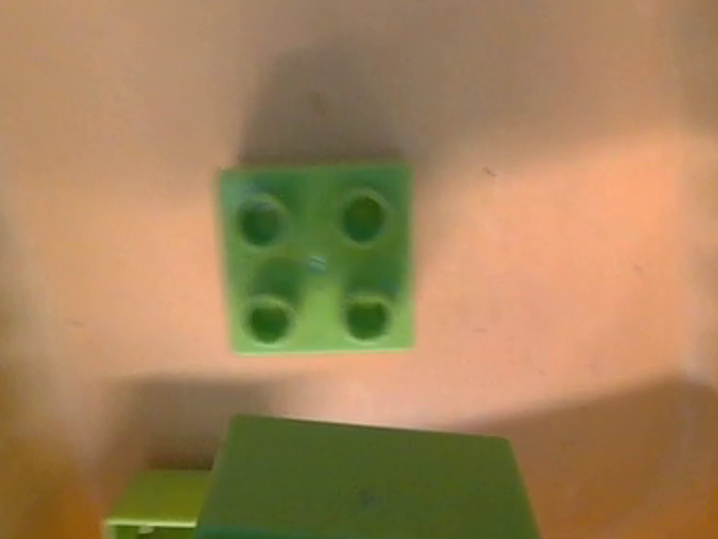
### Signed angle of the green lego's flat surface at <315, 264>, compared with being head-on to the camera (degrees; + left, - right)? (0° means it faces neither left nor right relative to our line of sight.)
5

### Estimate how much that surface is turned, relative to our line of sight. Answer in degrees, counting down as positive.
11

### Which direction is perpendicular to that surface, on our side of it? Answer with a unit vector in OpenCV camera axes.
[-0.02, 0.19, -0.98]

